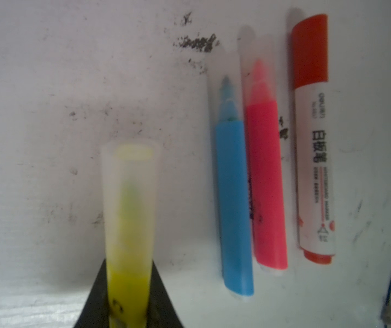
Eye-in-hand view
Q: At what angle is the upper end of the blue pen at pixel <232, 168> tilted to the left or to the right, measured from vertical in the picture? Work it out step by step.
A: Ends: upper <225, 49>; lower <238, 295>
Result: To the left by 3 degrees
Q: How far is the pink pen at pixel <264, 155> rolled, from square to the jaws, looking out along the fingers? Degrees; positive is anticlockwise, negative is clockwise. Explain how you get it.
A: Ends: upper <254, 39>; lower <273, 273>
Axis, lower to upper (right, down, forward): (-0.07, -1.00, -0.03)
Fingers: (-0.32, -0.46, 0.83)
Result: 5
